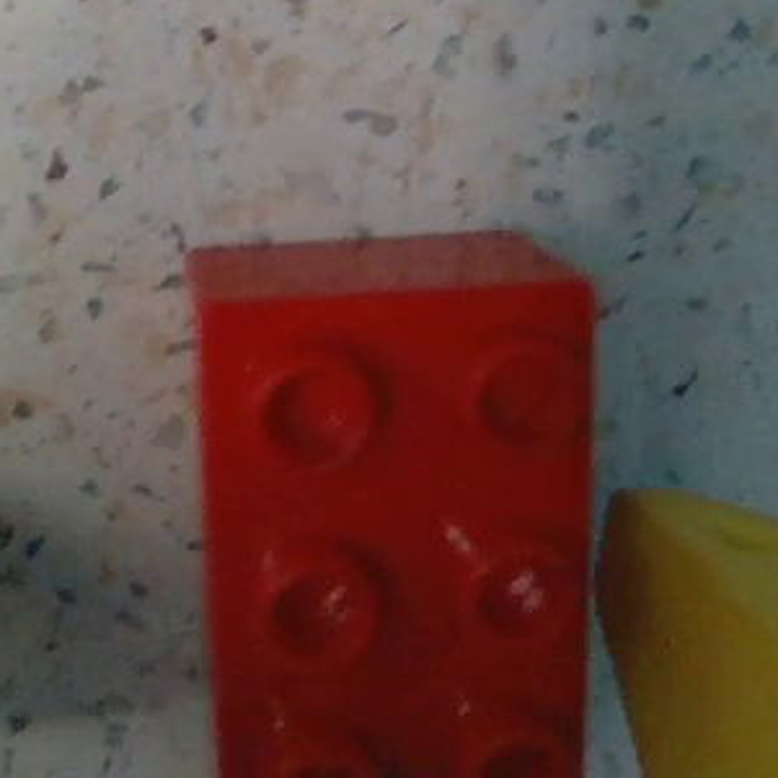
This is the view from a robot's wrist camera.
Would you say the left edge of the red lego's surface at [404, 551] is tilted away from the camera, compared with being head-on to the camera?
No
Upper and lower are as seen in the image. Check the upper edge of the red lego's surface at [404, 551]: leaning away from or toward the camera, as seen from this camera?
Toward the camera
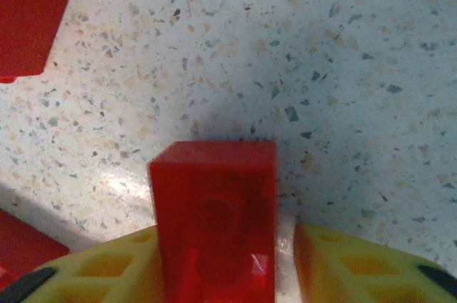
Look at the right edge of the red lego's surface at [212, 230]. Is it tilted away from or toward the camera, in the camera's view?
Toward the camera
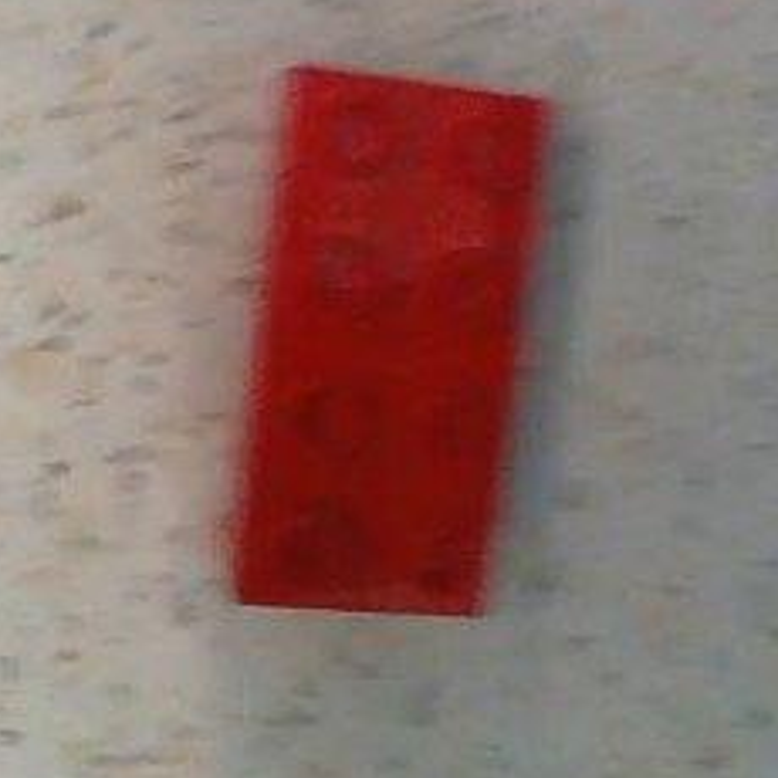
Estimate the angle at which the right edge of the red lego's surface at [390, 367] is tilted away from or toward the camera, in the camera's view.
13 deg away from the camera
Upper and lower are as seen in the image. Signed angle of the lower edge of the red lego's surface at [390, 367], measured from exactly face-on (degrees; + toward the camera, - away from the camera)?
-10
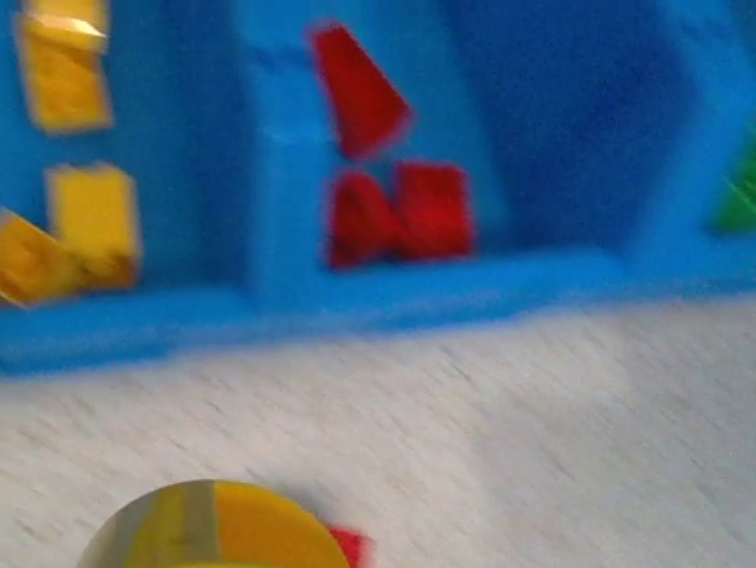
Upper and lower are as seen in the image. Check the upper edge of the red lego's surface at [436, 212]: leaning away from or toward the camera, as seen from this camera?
Away from the camera
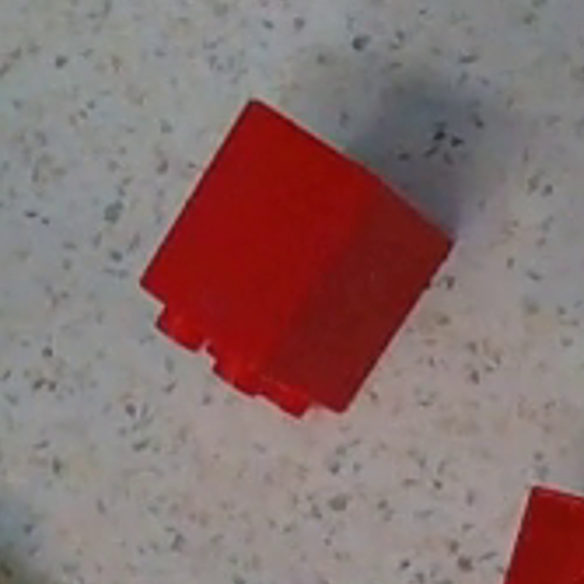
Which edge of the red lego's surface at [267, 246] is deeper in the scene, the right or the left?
The left edge
